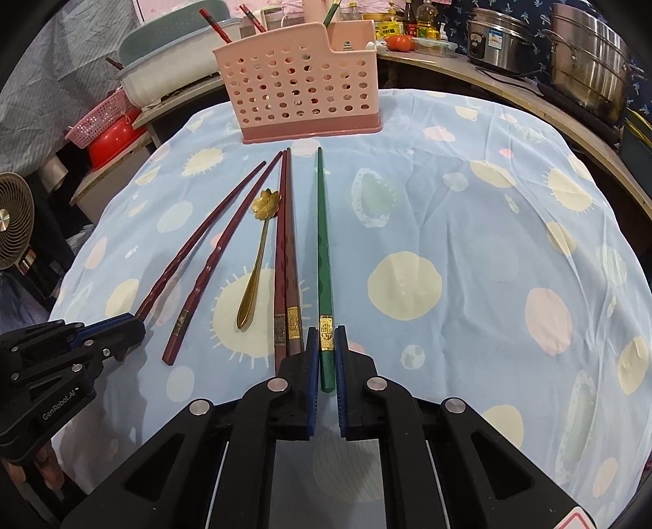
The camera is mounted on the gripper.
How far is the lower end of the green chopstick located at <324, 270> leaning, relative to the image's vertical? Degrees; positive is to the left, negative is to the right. -2
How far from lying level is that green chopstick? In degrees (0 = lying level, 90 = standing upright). 3 degrees
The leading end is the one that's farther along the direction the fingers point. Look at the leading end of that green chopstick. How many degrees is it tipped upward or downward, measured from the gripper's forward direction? up by 38 degrees
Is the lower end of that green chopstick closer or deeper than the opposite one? closer
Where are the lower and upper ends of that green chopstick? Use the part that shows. <329, 392> and <319, 147>
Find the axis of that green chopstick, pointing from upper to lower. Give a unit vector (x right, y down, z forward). x=0.04, y=0.78, z=-0.63
